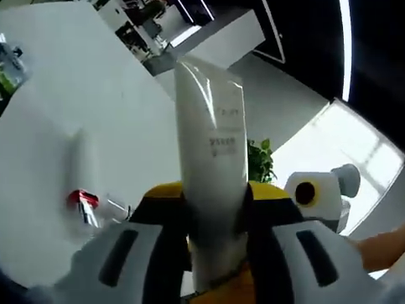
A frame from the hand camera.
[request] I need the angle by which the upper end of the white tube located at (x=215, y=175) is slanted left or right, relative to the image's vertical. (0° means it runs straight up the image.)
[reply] 2° left
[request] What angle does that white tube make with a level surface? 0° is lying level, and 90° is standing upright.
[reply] 35°
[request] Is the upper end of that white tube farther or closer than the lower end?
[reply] Closer
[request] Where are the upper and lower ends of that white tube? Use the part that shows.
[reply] (x=211, y=56) and (x=220, y=290)
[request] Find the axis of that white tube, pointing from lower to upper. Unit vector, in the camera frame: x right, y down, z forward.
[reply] (-0.03, -0.99, -0.14)
